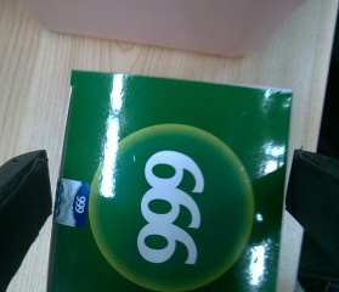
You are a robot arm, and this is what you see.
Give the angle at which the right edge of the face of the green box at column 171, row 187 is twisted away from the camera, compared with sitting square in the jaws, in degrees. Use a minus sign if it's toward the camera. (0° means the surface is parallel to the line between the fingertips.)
-2
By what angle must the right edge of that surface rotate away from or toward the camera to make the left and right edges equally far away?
turn it toward the camera by 5°
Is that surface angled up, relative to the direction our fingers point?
yes
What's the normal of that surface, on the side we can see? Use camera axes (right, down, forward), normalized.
(0.07, -0.06, -1.00)
